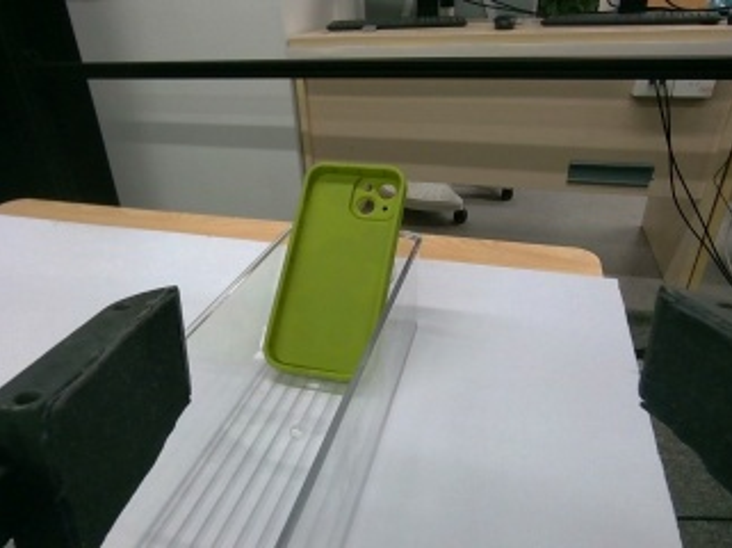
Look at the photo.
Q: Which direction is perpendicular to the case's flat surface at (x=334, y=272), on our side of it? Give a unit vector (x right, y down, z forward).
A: x=-0.18, y=-0.32, z=-0.93
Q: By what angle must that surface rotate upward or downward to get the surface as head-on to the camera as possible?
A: Turn it 19° down
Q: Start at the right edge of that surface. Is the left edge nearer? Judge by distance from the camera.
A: No
